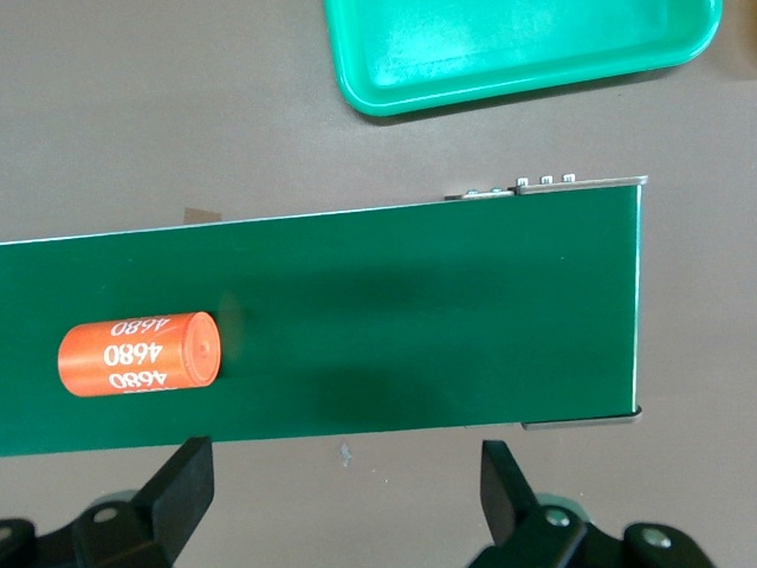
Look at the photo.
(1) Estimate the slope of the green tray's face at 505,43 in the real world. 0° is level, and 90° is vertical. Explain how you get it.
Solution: Normal (right, down, forward): x=-0.04, y=0.17, z=-0.98
Up: x=-0.04, y=0.20, z=-0.98
Result: 1°
